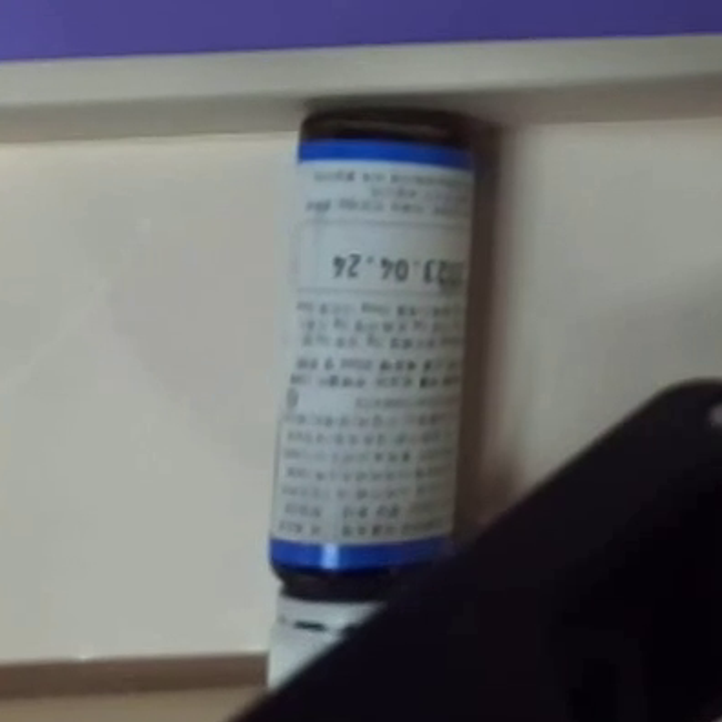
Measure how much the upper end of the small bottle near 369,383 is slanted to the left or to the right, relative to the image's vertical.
Right by 5°.
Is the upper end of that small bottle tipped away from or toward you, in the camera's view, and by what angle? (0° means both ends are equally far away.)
Toward by 6°.
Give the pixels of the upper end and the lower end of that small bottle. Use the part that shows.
395,108 and 340,679
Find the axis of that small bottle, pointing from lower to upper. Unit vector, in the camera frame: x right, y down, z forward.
[0.07, -0.99, -0.09]
